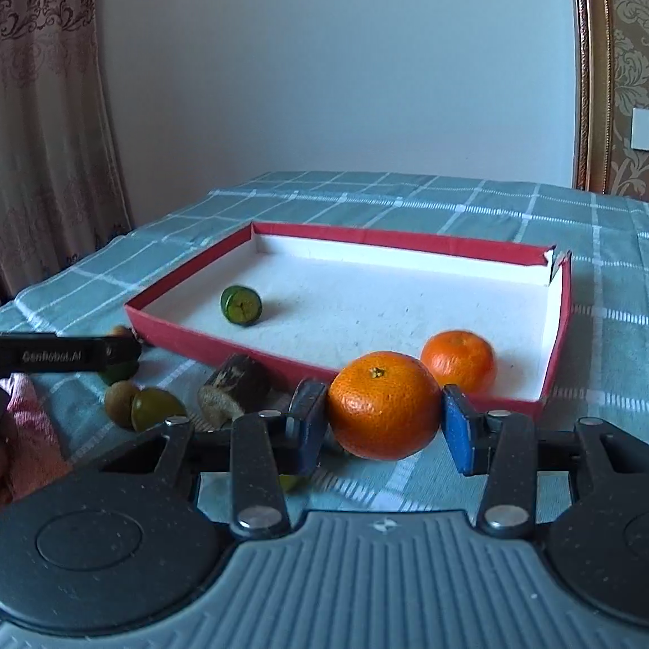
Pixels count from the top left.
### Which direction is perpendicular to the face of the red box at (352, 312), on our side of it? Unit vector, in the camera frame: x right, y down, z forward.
(-0.14, -0.82, -0.55)

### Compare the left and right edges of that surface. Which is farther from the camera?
Left.

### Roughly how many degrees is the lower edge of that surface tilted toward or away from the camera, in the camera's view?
Toward by 57°.

